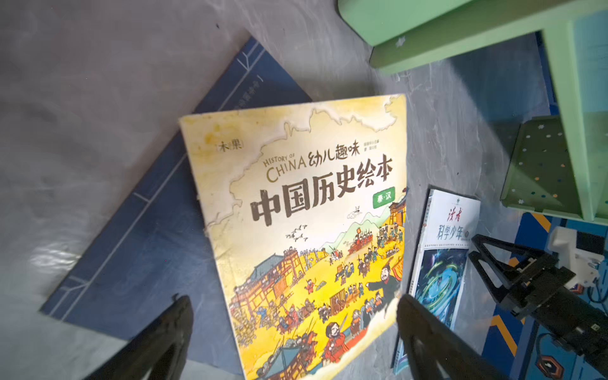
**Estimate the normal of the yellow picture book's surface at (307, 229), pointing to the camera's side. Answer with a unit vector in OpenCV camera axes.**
[0.57, 0.19, -0.80]

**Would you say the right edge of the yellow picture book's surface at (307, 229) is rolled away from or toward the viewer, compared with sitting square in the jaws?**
away

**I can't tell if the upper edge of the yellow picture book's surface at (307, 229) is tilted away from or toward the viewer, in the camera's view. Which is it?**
toward

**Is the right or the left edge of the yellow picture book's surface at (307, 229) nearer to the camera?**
left

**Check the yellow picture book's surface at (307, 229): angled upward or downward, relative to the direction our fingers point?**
up

